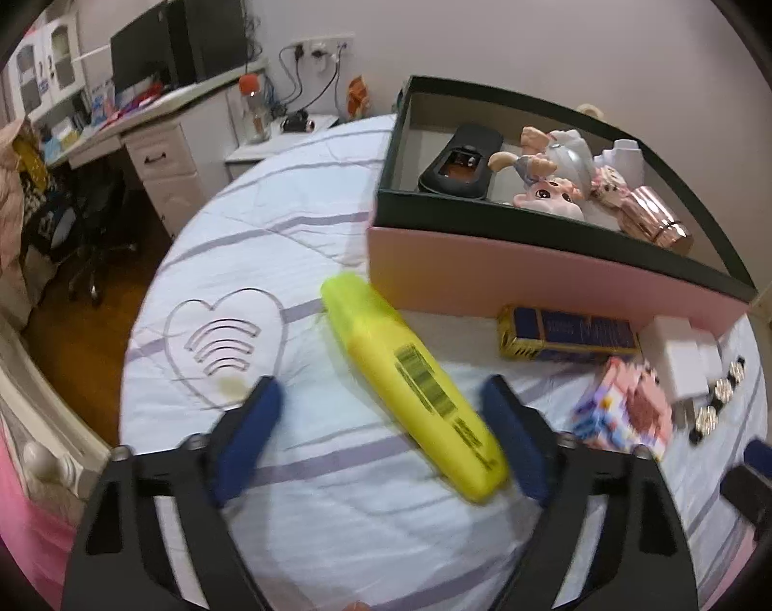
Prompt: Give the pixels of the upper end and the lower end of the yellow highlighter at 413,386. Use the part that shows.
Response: 330,276 and 498,493

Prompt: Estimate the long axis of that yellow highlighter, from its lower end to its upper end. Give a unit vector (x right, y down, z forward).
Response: [-0.57, -0.70, 0.42]

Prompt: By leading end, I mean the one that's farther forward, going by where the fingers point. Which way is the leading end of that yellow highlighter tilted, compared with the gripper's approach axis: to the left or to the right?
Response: To the left.

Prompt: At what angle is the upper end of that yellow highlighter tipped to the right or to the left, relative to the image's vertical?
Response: 38 degrees to the left.

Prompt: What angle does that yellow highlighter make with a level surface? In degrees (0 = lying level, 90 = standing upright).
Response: 3 degrees.

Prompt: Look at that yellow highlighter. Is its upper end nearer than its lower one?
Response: No.

